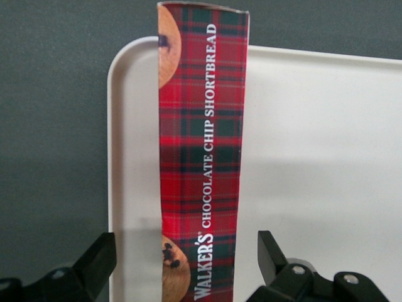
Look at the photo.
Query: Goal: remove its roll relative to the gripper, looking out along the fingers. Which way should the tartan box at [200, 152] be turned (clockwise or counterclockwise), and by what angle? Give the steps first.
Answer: Ends: upper [203, 2]; lower [197, 301]
Axis, lower to upper (right, down, forward): [0.02, -0.99, -0.14]
Fingers: [0.00, -0.15, 0.99]
Result: Turn it 2 deg CCW.
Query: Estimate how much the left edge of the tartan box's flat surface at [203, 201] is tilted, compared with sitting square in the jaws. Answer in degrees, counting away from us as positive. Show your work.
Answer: Normal (right, down, forward): [0.13, 0.12, -0.98]
Line between the fingertips: [1.00, -0.01, 0.00]
Result: -8
